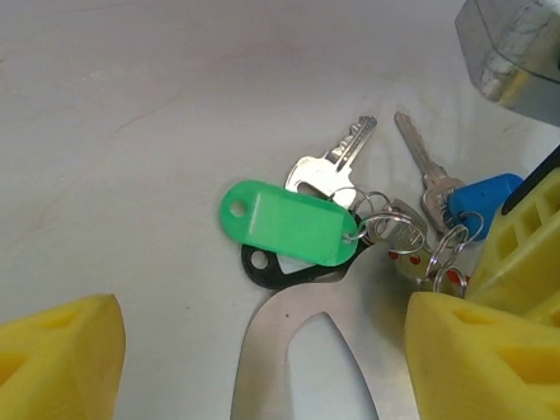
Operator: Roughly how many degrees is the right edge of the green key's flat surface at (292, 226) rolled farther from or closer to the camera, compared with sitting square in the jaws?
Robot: Farther from the camera by 14 deg.
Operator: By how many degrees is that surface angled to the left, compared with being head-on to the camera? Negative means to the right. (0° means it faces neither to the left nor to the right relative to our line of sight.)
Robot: -17
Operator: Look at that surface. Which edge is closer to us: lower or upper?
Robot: The lower edge.
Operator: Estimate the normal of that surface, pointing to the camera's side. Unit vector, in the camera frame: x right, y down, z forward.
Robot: [0.26, -0.16, -0.95]
